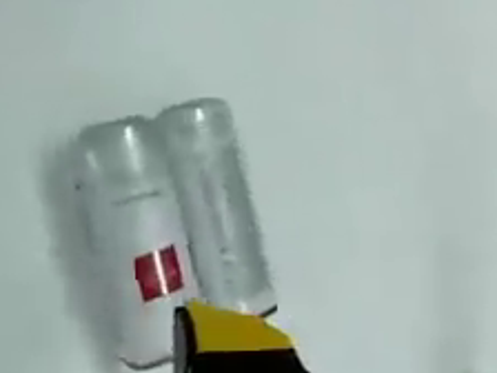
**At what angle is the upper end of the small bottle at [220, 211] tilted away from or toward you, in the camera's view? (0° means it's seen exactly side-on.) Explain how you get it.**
Ends: upper [188, 100]; lower [244, 322]
Axis, lower to upper (right, down, forward): (-0.28, -0.96, -0.02)
Result: 3 deg toward

